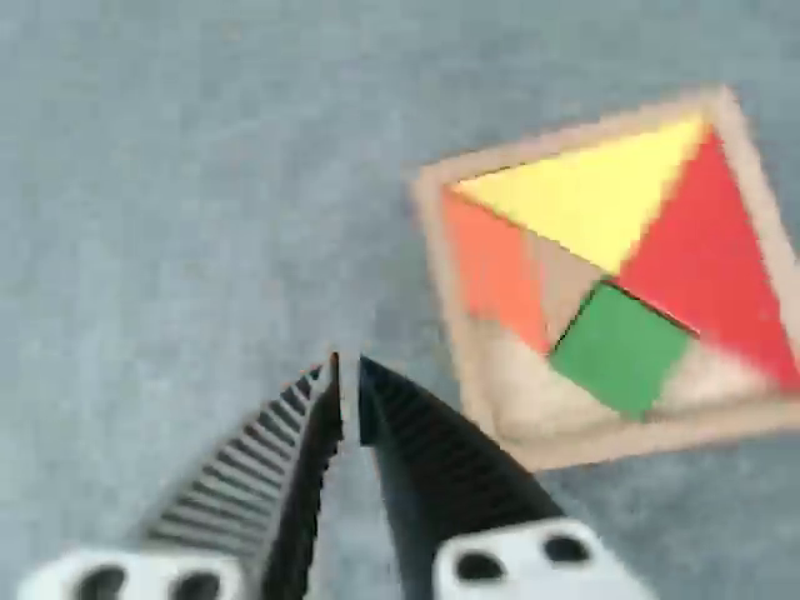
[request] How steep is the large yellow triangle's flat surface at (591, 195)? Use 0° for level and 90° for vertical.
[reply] 1 degree.
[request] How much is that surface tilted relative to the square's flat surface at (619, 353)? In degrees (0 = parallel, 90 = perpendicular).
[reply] 1 degree.
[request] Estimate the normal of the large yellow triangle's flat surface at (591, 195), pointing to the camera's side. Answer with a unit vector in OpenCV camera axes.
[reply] x=-0.11, y=-0.01, z=-0.99
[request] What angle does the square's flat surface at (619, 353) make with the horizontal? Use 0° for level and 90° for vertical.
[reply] 2 degrees.
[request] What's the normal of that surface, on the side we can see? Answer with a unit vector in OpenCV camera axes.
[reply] x=-0.12, y=0.00, z=-0.99
